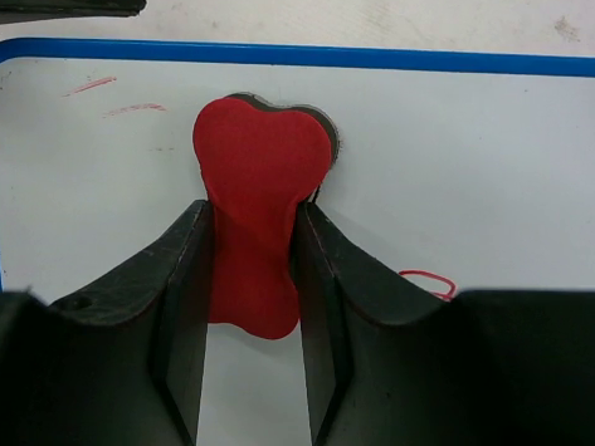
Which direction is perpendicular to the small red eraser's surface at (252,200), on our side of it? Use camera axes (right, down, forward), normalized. x=-0.10, y=0.35, z=-0.93
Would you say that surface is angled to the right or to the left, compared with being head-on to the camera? Left.
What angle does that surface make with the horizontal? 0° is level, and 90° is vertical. 34 deg.
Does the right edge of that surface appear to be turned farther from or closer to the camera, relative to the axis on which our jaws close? Closer.
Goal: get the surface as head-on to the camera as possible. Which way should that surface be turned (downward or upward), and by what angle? Turn it up by 18 deg.
